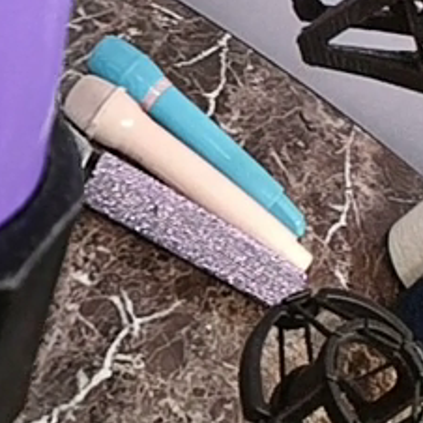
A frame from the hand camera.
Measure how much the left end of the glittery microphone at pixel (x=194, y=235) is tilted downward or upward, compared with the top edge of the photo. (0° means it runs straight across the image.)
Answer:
29 deg up.
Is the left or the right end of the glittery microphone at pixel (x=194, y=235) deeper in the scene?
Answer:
Right.
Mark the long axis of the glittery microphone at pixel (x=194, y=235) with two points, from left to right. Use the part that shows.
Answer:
(x=87, y=176) and (x=300, y=296)
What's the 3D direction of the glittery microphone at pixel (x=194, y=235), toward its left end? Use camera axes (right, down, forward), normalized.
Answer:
[-0.85, -0.47, -0.25]
